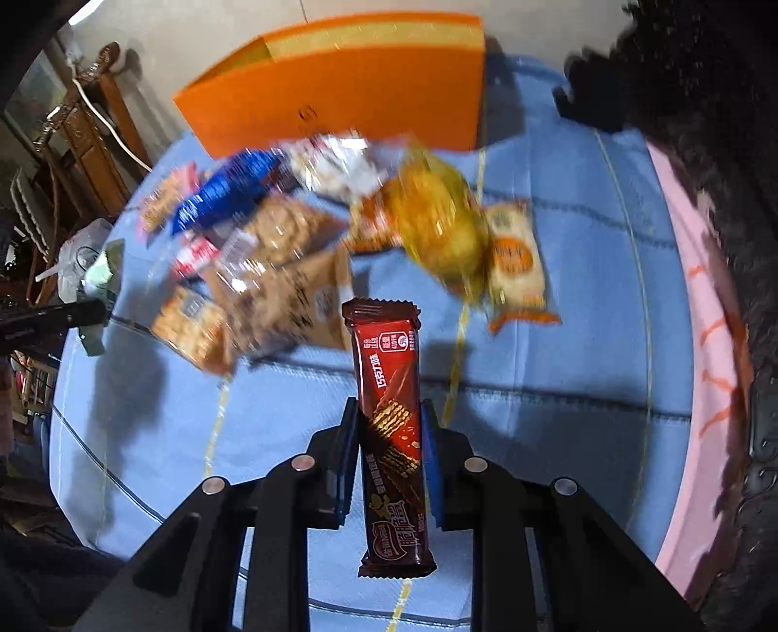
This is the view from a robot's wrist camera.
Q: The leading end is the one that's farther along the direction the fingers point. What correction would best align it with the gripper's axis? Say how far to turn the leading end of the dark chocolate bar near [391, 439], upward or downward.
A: turn it down by 68 degrees
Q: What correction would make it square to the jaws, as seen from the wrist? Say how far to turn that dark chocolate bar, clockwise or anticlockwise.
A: turn it clockwise by 5 degrees
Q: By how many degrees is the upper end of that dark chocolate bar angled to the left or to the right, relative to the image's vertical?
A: left by 5 degrees
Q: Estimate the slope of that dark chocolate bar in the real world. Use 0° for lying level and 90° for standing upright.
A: 12 degrees
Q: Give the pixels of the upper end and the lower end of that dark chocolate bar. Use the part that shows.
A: [380, 296] and [402, 578]
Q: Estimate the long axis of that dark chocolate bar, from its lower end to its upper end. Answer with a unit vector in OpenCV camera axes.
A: x=-0.07, y=-0.98, z=0.17
